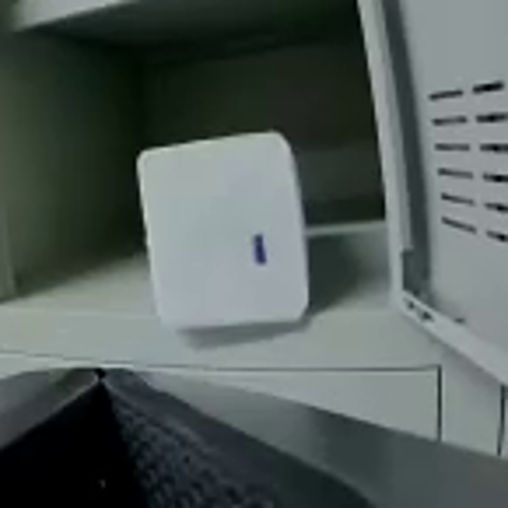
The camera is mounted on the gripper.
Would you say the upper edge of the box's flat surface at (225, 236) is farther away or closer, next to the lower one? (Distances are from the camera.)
closer

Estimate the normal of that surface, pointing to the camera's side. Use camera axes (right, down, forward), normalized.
[-0.08, 0.25, -0.96]

